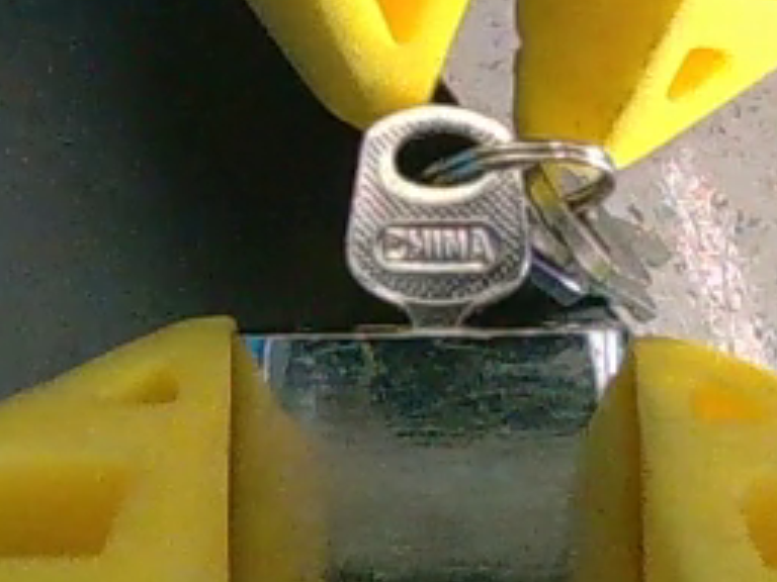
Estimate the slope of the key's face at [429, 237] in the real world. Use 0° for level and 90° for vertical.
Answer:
15 deg
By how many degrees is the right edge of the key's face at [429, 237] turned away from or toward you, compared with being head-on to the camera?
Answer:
2 deg toward
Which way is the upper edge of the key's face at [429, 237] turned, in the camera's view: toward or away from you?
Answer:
away
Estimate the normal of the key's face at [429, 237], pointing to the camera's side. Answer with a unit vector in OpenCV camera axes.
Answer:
x=-0.07, y=-0.13, z=-0.99
